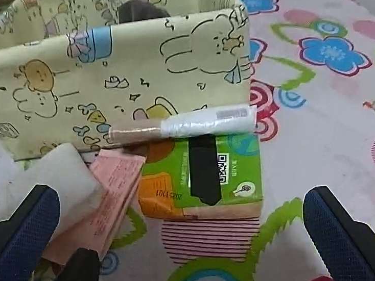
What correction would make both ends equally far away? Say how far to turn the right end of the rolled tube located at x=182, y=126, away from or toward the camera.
Turn it toward the camera by 2 degrees
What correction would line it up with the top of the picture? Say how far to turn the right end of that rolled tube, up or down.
Turn it down by 8 degrees
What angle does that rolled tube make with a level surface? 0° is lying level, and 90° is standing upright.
1 degree
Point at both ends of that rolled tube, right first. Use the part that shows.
x=258, y=115 and x=106, y=137
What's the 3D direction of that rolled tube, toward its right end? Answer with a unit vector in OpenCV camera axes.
[0.99, -0.15, 0.04]
